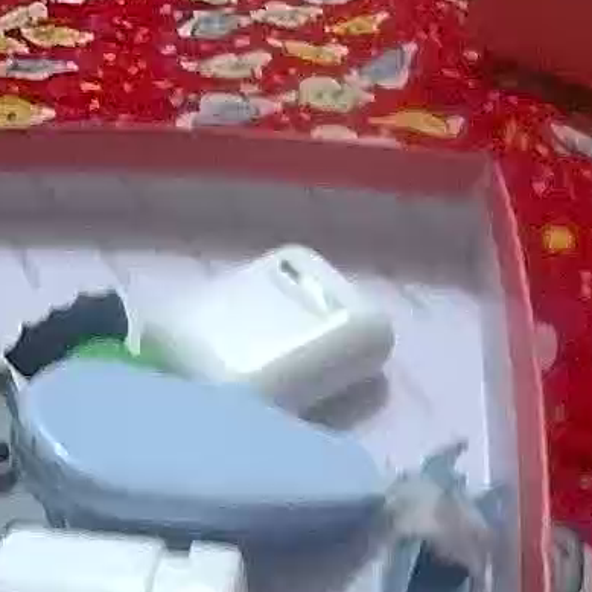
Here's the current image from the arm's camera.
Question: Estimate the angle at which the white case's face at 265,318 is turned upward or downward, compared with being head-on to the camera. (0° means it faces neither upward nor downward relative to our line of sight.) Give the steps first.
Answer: Normal (right, down, forward): (0.01, -0.72, -0.70)
Result: Up by 44 degrees

